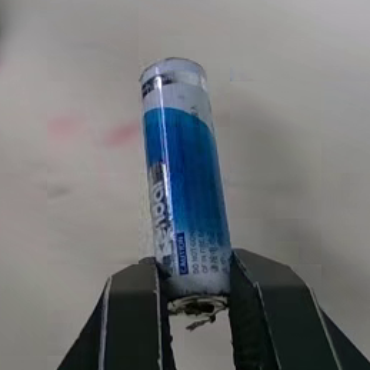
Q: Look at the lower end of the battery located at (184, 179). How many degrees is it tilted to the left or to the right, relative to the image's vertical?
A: right by 5 degrees
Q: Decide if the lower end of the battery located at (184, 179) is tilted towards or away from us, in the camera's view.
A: towards
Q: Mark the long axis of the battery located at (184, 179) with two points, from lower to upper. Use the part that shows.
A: (195, 298) and (173, 57)
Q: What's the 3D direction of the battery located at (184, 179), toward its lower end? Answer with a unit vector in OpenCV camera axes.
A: [0.08, 0.83, -0.55]
